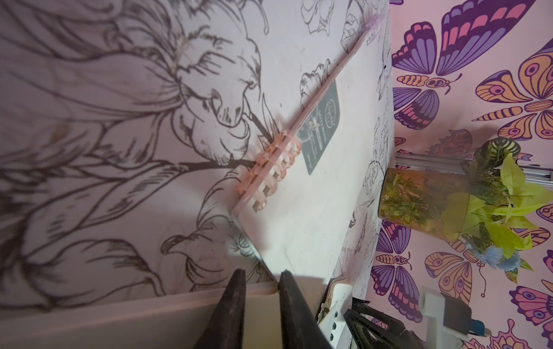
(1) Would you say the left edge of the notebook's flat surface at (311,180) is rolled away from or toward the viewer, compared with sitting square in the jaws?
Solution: Toward the viewer.
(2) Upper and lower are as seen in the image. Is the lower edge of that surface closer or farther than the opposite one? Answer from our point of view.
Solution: Farther.
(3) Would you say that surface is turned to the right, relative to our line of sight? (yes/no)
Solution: Yes.
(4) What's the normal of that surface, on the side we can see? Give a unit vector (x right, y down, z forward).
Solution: [0.81, 0.17, -0.56]
